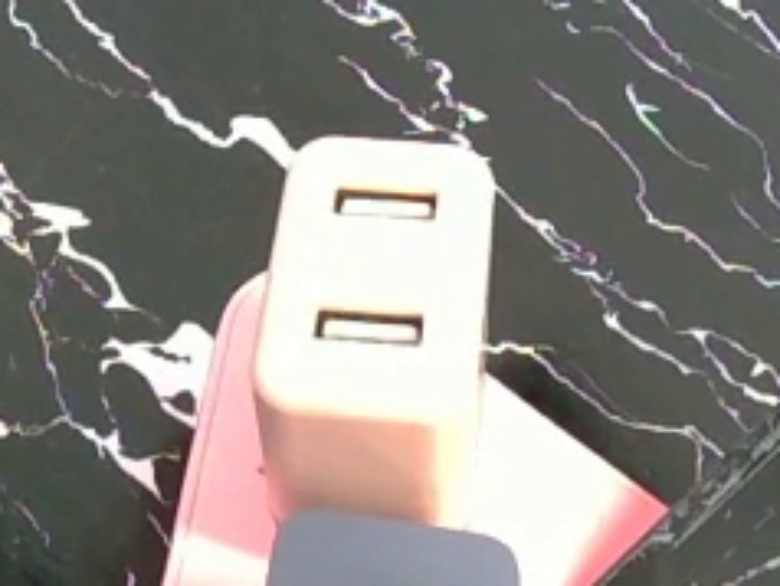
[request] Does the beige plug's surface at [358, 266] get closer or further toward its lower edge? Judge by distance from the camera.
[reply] closer
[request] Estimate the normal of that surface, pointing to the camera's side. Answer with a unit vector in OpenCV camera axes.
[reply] [0.03, -0.57, -0.82]
